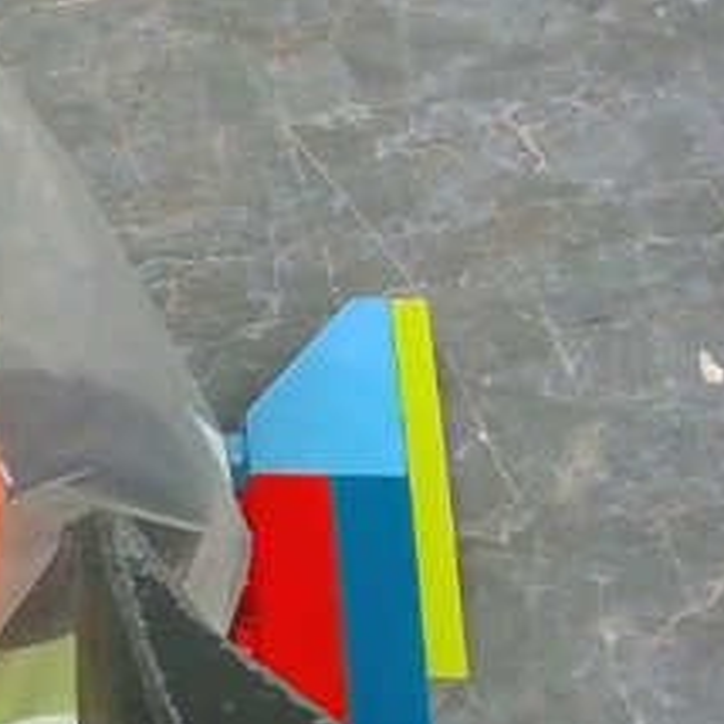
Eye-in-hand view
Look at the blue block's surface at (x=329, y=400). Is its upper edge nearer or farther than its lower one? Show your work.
Normal (right, down, forward): [0.26, -0.39, -0.88]
Result: Farther.

